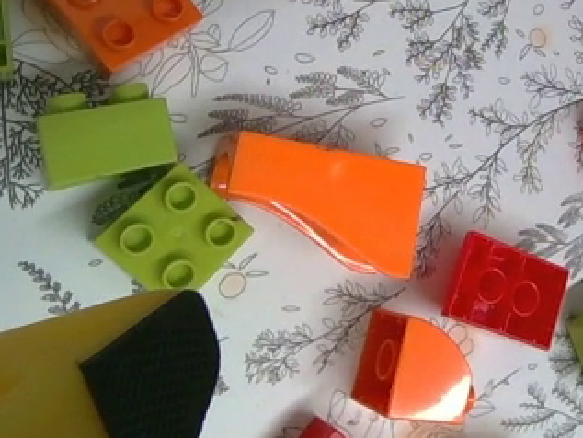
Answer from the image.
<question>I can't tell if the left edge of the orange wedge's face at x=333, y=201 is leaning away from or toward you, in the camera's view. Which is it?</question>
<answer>toward me</answer>
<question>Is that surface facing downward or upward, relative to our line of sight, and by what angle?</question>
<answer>0 deg</answer>
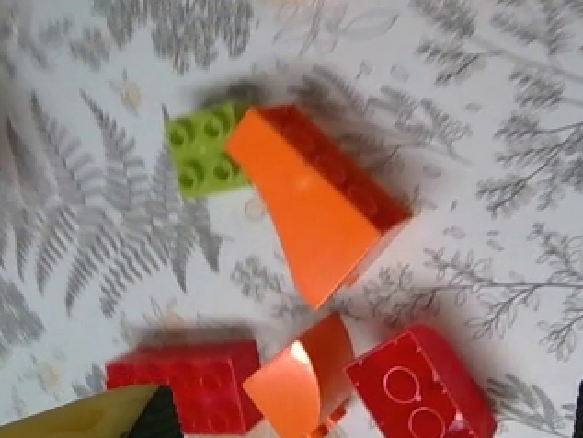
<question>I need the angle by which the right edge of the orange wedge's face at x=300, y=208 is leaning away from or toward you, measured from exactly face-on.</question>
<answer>toward me by 28 deg</answer>
